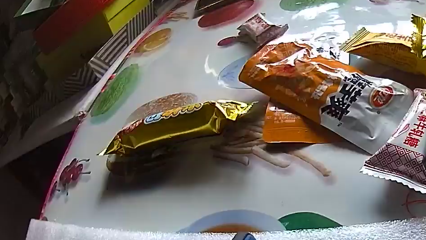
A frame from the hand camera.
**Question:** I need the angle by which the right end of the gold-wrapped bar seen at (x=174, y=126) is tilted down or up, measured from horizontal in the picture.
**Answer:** Up by 16°.

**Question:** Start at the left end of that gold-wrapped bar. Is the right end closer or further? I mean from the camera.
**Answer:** Closer.

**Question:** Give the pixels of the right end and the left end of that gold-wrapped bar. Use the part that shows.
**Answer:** (x=254, y=105) and (x=98, y=151)

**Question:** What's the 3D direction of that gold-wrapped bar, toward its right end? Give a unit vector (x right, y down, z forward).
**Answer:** x=0.88, y=-0.20, z=-0.44

